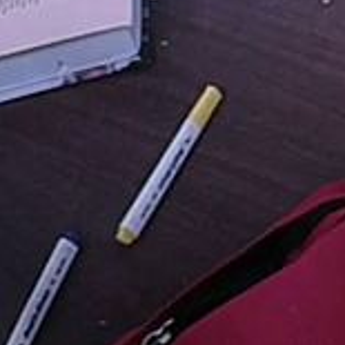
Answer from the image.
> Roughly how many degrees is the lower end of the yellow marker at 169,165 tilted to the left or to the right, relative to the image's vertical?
To the left by 32°
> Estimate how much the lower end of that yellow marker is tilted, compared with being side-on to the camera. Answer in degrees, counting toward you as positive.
24
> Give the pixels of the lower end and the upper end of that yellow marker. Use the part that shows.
121,243 and 217,88
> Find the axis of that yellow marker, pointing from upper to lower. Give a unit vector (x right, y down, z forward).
x=-0.48, y=0.78, z=-0.39
